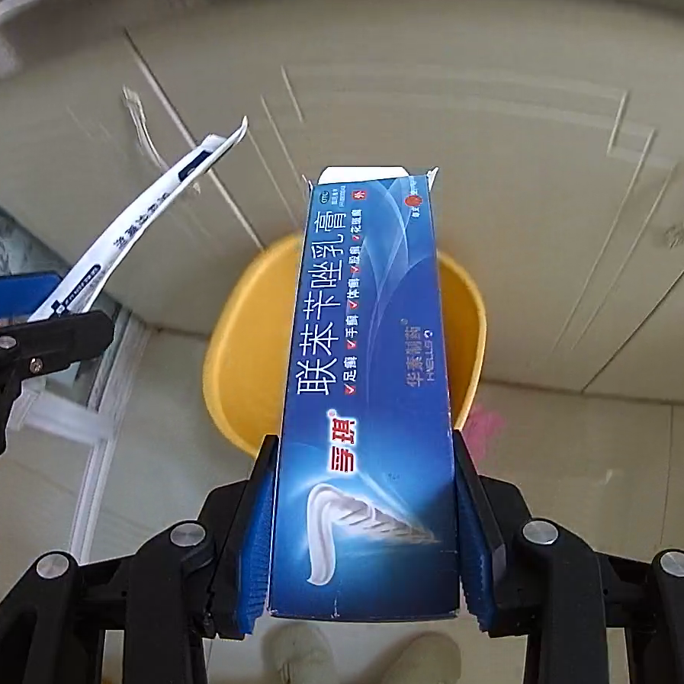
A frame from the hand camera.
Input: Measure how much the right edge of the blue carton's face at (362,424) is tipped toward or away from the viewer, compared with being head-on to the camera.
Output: toward by 7 degrees
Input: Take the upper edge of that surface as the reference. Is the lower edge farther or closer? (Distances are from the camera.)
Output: closer
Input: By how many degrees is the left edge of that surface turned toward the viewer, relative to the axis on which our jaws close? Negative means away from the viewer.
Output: -6
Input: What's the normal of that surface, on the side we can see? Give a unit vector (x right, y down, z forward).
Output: x=-0.15, y=-0.53, z=-0.84
